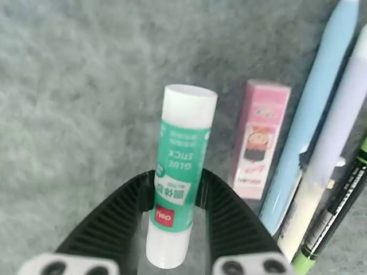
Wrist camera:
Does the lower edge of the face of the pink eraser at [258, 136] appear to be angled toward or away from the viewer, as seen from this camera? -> away
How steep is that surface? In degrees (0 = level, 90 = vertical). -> 0 degrees
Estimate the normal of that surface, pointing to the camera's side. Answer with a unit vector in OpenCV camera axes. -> x=-0.06, y=0.38, z=-0.92
